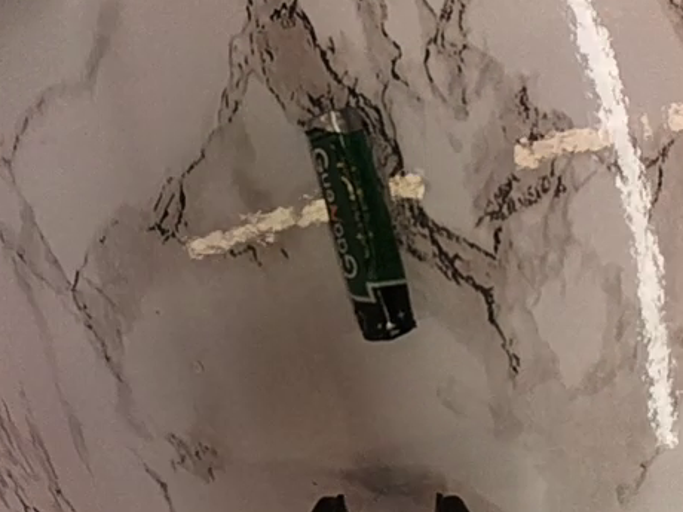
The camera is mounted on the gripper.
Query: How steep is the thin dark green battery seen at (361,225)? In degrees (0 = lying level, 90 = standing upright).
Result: 1 degree
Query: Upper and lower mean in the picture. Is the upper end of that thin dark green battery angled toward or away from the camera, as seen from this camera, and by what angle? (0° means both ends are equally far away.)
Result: 4 degrees toward
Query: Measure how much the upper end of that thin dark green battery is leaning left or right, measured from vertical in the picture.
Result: 15 degrees left
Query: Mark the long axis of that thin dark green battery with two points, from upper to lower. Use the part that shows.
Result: (331,111) and (392,339)
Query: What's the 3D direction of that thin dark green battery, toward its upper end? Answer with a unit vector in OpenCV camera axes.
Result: x=-0.27, y=-0.96, z=-0.12
